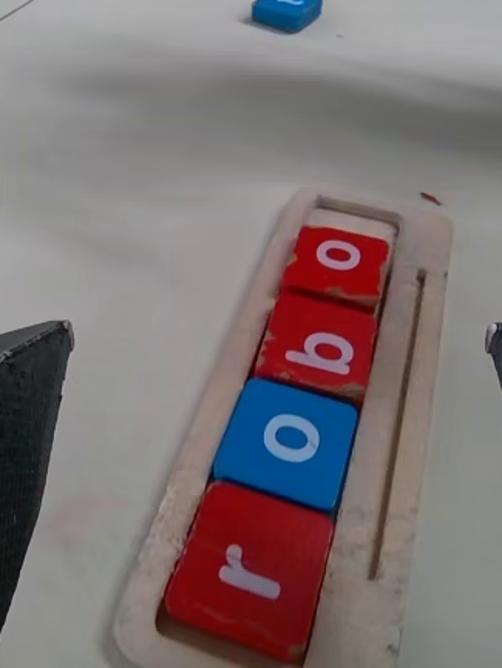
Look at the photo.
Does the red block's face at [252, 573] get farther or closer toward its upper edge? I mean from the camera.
Farther.

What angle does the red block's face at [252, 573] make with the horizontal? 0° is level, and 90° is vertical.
2°.

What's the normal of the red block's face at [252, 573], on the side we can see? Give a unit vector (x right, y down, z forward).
(0.04, -0.62, -0.79)

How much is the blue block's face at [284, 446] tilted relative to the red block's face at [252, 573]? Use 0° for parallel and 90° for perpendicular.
2°.

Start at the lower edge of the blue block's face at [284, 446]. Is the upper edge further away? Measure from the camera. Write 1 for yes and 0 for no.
1

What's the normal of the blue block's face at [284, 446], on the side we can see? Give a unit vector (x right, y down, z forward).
(0.04, -0.64, -0.77)

